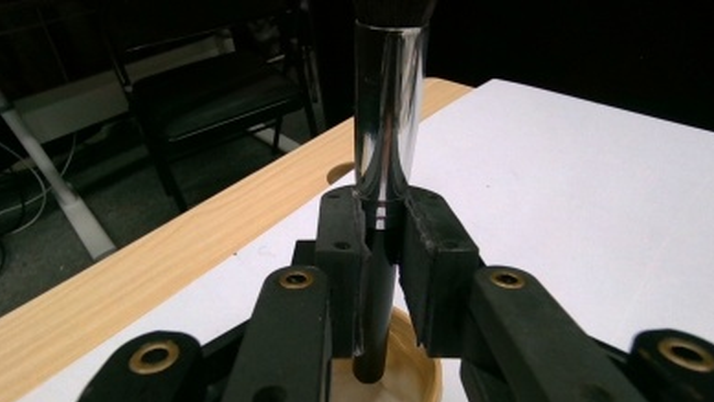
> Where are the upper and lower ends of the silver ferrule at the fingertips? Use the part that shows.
[392, 26] and [379, 228]
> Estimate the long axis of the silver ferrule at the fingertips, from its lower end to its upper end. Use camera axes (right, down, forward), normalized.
[0.02, -0.82, -0.58]
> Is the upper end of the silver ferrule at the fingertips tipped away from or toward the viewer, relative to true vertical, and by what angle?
5° away from the viewer.
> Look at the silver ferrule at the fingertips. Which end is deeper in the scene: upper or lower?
The lower end.
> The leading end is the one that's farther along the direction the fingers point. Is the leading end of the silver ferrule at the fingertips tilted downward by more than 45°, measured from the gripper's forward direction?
Yes.
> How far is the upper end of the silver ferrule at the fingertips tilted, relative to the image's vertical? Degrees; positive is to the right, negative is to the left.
4
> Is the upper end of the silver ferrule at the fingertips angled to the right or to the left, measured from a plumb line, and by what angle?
4° to the right.
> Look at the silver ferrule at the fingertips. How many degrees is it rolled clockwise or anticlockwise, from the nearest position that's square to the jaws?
1° clockwise.
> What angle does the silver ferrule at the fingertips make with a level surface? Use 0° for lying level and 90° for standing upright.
84°.
